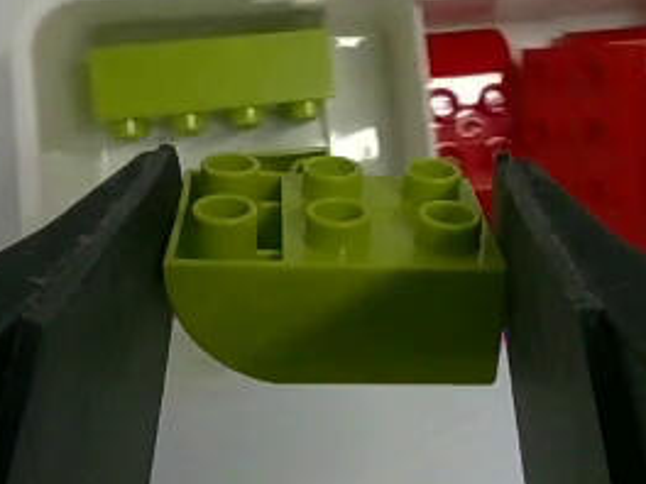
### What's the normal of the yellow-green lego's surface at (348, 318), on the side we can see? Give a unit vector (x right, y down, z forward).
[0.03, 0.54, -0.84]

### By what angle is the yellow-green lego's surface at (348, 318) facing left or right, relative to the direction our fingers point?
5 degrees right

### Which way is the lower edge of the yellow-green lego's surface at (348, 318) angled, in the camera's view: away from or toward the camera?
Away from the camera

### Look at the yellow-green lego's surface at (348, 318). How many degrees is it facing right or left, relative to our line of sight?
4 degrees right

